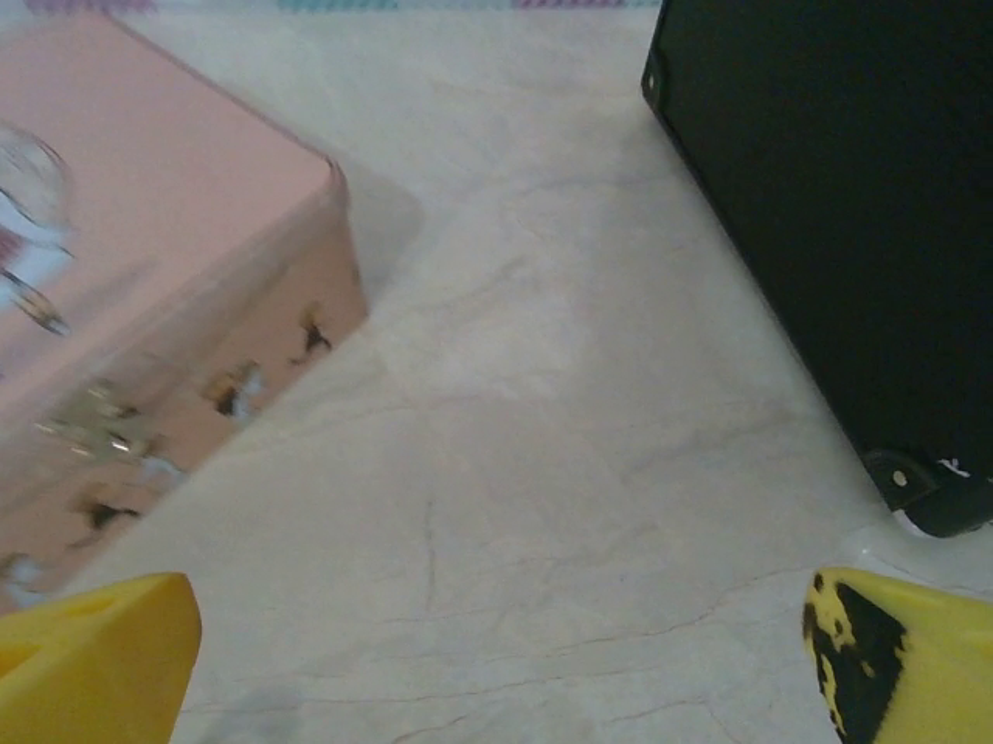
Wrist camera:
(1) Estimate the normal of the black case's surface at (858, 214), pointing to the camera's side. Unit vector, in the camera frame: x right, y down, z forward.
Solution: x=-0.97, y=0.21, z=-0.14
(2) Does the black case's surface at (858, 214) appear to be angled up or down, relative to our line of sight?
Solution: down
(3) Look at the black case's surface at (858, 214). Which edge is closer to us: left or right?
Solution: the right edge
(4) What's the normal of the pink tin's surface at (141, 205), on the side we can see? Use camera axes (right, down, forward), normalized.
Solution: x=0.06, y=-0.51, z=-0.86
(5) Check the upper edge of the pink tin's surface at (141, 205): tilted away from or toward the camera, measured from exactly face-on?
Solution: away from the camera
